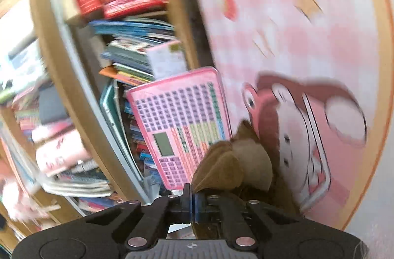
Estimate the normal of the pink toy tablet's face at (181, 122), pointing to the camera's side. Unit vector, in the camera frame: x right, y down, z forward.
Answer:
(-0.17, 0.46, -0.87)
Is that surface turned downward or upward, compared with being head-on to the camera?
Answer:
Down
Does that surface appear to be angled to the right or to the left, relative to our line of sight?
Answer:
Left
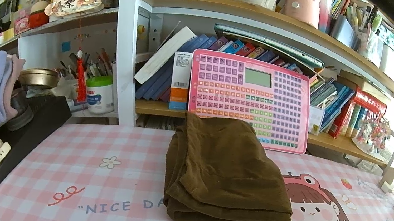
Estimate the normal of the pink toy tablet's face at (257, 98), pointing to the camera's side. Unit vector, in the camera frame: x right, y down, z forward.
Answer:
(0.13, -0.12, -0.98)
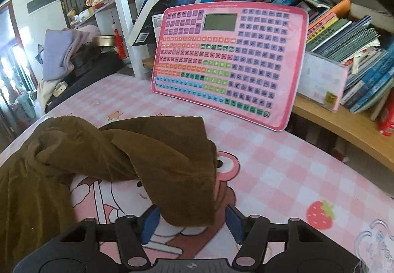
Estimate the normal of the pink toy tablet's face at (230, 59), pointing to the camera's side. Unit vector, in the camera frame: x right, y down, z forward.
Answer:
(-0.60, 0.15, -0.79)
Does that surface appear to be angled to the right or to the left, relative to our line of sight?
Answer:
Left
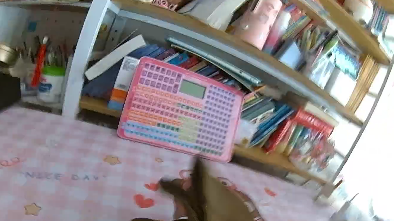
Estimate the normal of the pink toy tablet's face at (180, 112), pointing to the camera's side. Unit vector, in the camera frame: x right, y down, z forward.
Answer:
(0.37, -0.14, -0.92)
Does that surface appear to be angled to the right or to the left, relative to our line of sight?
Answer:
Right
